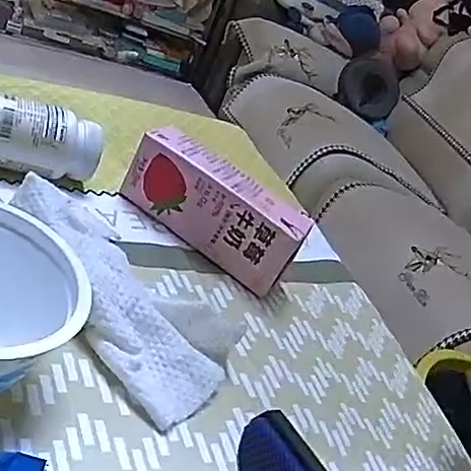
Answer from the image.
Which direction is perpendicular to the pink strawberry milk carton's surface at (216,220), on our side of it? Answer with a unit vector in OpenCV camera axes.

[-0.35, 0.25, -0.90]

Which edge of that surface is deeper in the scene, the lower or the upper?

lower

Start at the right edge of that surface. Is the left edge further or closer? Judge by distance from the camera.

further

